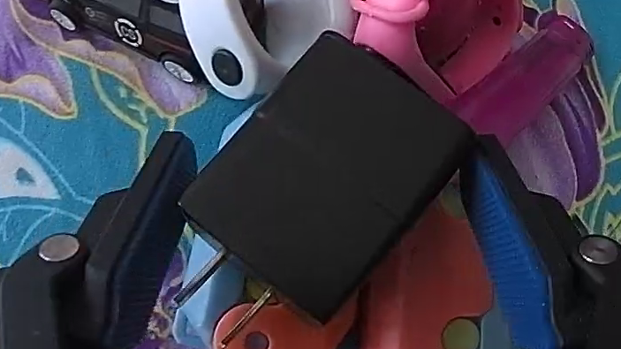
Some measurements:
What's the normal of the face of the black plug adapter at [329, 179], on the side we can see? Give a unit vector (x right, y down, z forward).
[0.02, -0.25, -0.97]
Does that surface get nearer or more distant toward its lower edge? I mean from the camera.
nearer
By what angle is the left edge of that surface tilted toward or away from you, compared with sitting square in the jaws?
1 deg toward
